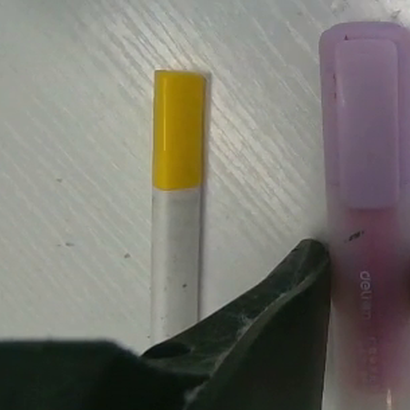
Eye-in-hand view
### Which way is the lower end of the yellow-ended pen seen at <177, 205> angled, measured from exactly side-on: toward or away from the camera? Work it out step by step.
Ends: lower <175, 340>; upper <181, 71>
Axis, upper to lower (right, down, forward): (-0.03, 0.93, 0.36)
Result: away

